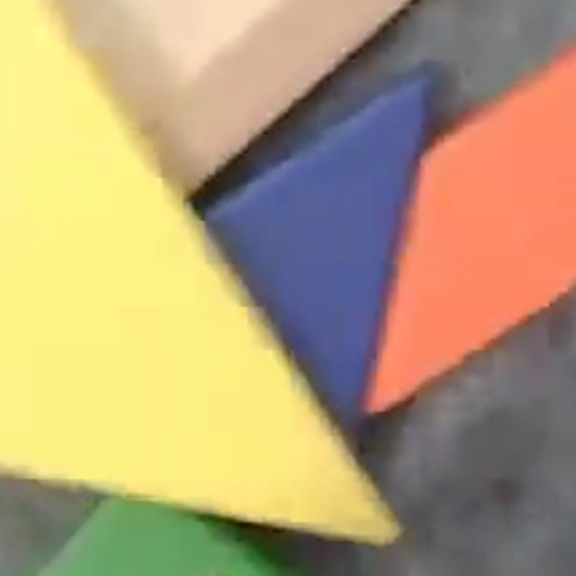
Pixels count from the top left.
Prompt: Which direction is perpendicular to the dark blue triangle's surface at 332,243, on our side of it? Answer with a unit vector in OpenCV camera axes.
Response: [0.07, 0.10, -0.99]

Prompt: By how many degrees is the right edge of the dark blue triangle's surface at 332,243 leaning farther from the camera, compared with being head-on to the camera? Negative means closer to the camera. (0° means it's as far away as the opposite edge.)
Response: 6

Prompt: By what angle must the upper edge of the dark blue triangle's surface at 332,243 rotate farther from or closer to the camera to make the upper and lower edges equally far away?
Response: Turn it 3° farther from the camera

